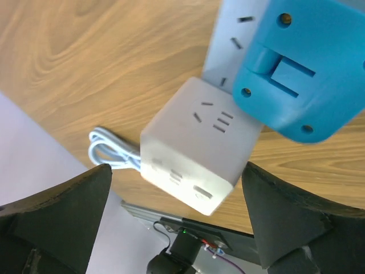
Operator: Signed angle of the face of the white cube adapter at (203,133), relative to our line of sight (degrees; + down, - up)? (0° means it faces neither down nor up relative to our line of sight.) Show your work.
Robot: Normal (right, down, forward): [0.07, -0.49, -0.87]
Result: -31
